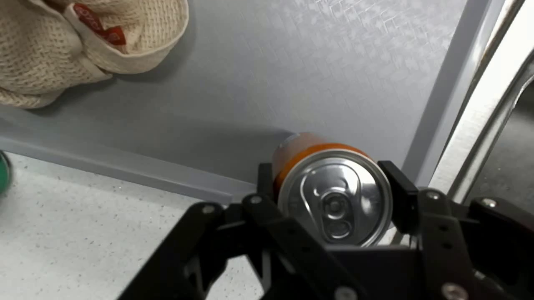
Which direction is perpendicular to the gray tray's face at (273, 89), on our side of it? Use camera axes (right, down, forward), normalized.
[0.00, 0.25, -0.97]
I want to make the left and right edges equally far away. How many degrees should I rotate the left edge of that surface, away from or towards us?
Turn it 1° away from us
